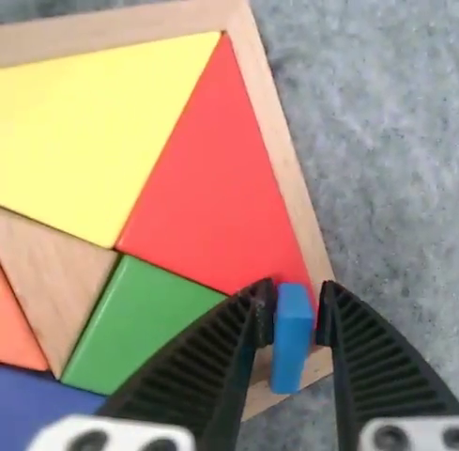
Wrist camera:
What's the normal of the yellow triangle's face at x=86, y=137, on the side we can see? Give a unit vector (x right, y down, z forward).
x=0.26, y=-0.02, z=-0.96
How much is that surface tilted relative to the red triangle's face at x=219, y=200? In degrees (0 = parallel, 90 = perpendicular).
2 degrees
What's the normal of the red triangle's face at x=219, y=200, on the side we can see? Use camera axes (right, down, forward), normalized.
x=0.28, y=0.00, z=-0.96
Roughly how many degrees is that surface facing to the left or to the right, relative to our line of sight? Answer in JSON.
{"direction": "right", "degrees": 15}
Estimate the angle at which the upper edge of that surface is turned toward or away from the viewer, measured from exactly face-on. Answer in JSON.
{"direction": "away", "degrees": 3}
